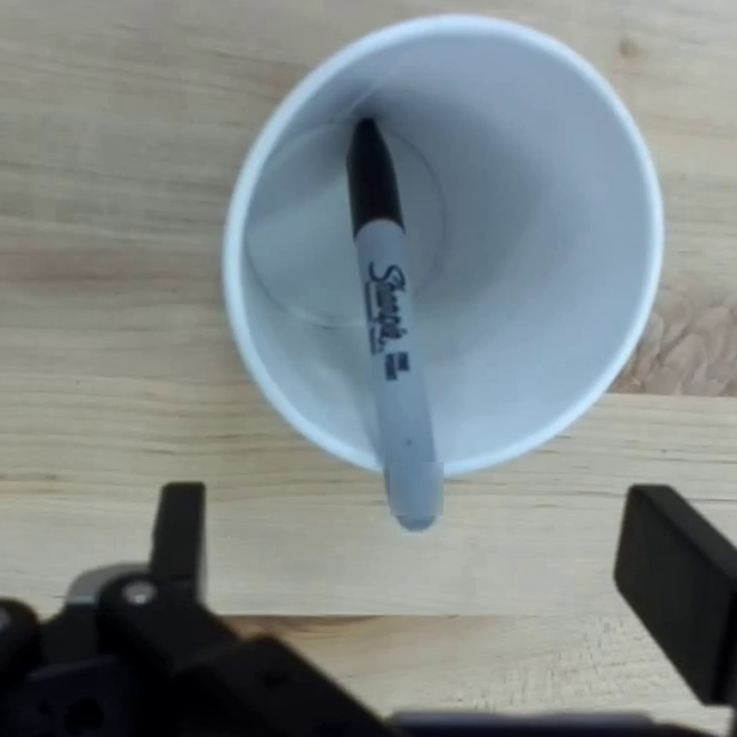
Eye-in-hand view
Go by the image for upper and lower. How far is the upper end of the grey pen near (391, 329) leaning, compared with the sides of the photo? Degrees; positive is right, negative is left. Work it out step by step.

Ends: upper (366, 119); lower (415, 531)
Result: -7

